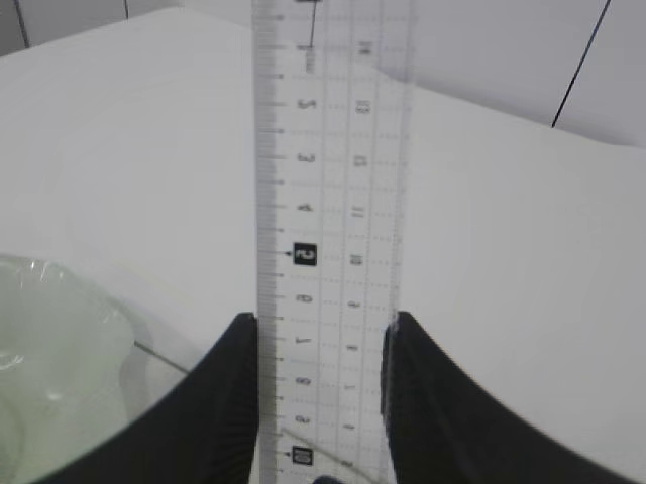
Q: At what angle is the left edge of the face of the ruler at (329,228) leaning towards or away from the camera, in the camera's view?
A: 4 degrees away
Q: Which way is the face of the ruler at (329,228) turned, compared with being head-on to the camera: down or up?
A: Down
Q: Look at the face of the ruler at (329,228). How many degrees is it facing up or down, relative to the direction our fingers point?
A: 10 degrees up
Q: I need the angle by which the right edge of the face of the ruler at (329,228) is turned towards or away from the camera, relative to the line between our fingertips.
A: 6 degrees towards
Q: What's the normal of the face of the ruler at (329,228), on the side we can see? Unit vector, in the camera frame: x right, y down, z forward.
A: (-0.08, 0.28, -0.96)
